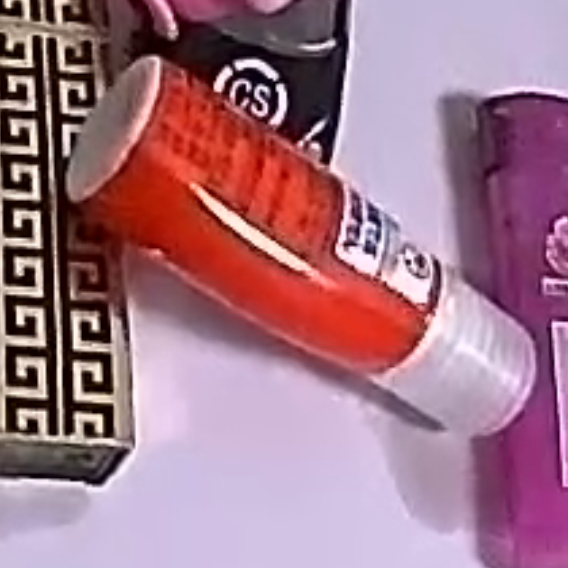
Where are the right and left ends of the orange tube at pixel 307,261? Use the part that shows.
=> 523,406 and 86,120
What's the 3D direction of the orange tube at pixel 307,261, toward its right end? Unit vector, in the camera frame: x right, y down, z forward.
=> x=0.76, y=0.47, z=0.44
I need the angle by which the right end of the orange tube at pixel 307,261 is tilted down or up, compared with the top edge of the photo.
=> 33° down.
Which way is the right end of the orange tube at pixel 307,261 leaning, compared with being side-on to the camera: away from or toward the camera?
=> Away.
